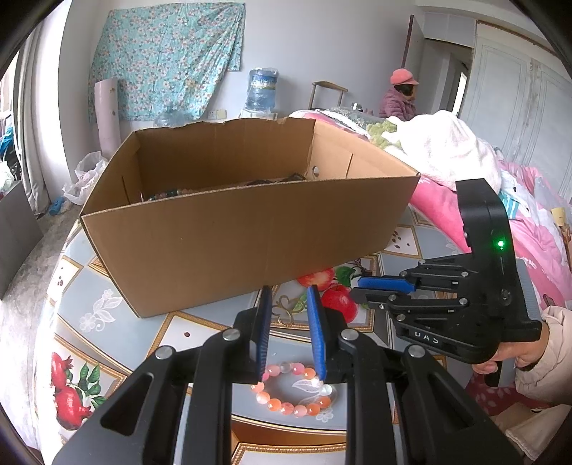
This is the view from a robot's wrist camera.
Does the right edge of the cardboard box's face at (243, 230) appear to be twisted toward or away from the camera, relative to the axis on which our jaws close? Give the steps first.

Normal (right, down, forward): x=0.41, y=0.64, z=-0.65
Line between the fingertips: x=1.00, y=0.01, z=0.01
Result: Away

